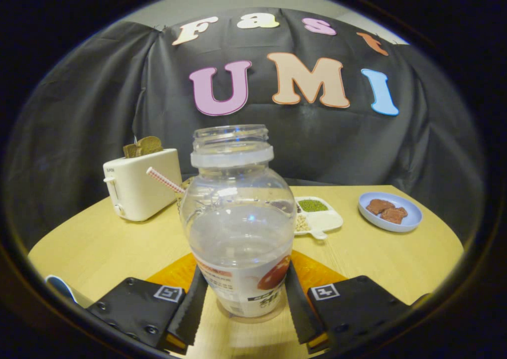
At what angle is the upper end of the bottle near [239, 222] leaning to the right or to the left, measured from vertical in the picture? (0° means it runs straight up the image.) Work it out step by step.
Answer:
Ends: upper [230, 125]; lower [252, 317]
Result: 6° to the left
